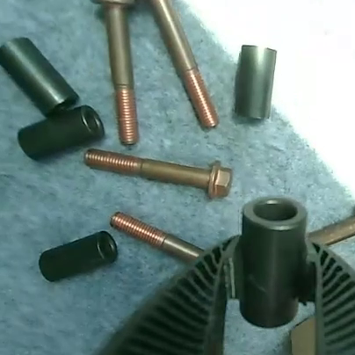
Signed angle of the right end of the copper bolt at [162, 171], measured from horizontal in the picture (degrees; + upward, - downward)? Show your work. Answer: Ends: right [231, 184]; left [84, 156]
Result: -11
